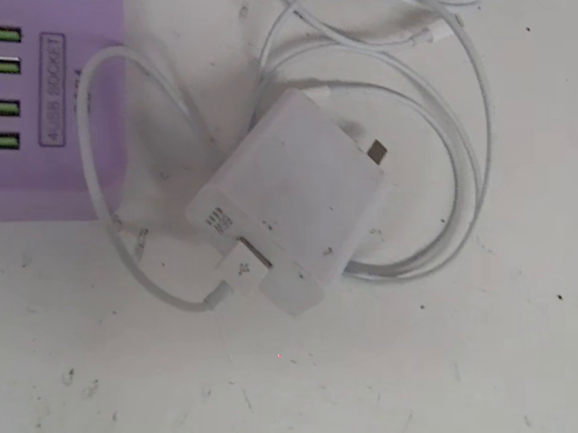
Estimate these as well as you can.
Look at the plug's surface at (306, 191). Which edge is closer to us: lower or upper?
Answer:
lower
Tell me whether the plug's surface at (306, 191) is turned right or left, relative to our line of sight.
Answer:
right
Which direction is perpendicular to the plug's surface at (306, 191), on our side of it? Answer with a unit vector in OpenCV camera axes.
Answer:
(0.41, -0.37, -0.83)
